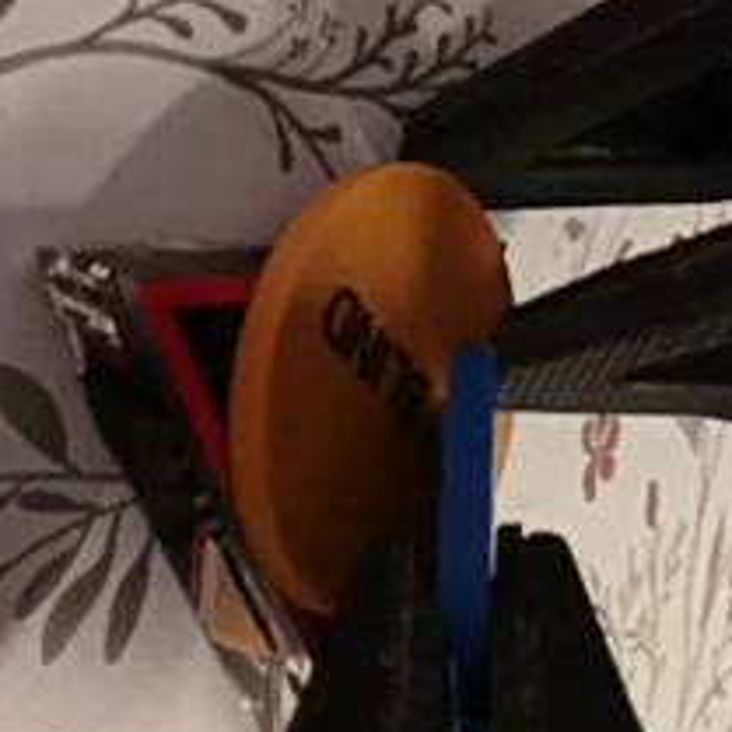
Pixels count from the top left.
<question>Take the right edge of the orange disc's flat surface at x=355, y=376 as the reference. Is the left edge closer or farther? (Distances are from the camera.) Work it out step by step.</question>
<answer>Normal (right, down, forward): [0.77, -0.06, -0.63]
Result: closer</answer>
